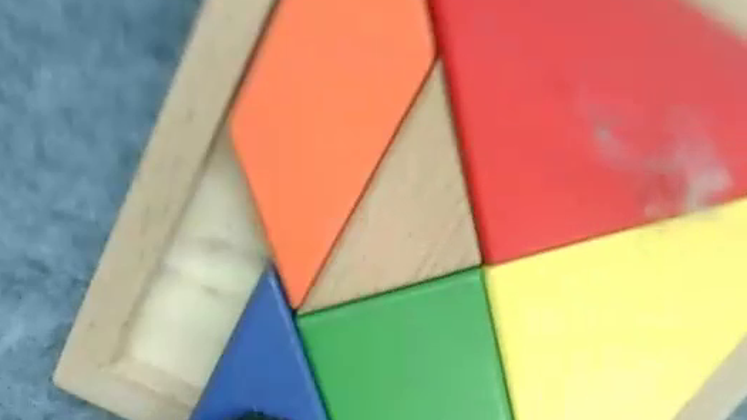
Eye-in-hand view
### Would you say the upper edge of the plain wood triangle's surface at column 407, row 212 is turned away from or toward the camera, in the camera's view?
Toward the camera.

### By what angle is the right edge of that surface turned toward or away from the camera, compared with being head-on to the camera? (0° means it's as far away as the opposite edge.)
Away from the camera by 6 degrees.

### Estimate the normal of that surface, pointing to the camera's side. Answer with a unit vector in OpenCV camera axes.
[0.06, 0.22, -0.97]

